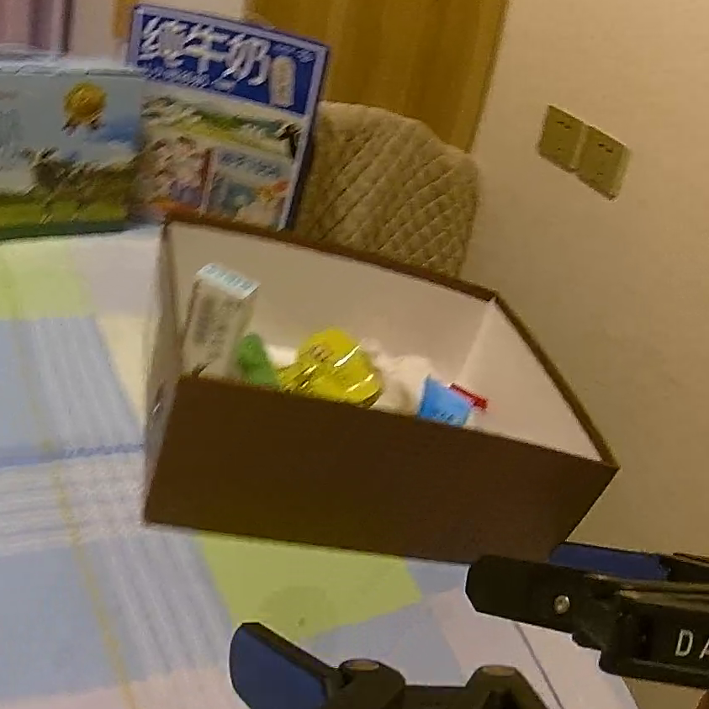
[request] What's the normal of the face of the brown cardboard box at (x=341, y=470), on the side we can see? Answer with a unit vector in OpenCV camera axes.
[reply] (0.24, 0.56, -0.79)
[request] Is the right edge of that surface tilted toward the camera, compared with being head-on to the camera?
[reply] nope
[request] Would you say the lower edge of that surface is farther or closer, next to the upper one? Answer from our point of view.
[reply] farther
